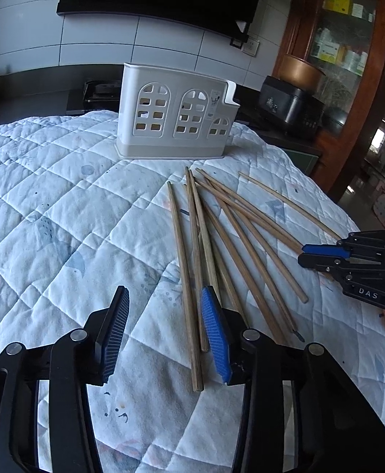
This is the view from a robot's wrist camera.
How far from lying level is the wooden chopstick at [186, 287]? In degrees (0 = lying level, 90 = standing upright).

0 degrees

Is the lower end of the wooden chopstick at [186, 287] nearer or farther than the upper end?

nearer

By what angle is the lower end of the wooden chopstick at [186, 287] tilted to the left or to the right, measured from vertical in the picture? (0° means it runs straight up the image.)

right by 8 degrees

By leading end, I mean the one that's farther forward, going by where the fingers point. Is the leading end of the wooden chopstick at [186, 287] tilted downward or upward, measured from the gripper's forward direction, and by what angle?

up by 31 degrees

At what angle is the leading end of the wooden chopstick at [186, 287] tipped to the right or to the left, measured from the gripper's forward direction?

left by 4 degrees

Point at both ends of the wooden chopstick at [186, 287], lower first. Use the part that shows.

[199, 391] and [170, 181]

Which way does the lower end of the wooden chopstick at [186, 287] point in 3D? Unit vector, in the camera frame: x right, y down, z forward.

x=0.15, y=0.73, z=-0.67

